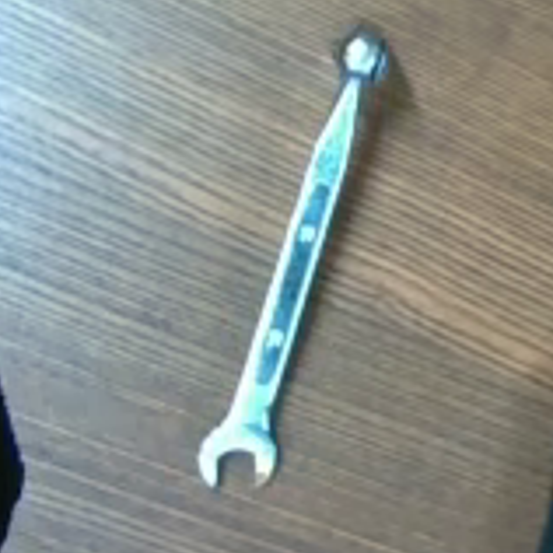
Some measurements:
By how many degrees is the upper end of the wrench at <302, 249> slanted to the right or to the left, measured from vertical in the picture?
18° right
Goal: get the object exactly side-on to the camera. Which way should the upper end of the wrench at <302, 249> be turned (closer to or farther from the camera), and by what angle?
Turn it 5° closer to the camera
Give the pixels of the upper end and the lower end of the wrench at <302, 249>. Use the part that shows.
<373, 29> and <226, 490>
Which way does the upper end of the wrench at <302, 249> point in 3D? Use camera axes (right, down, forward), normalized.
(0.29, -0.96, 0.05)
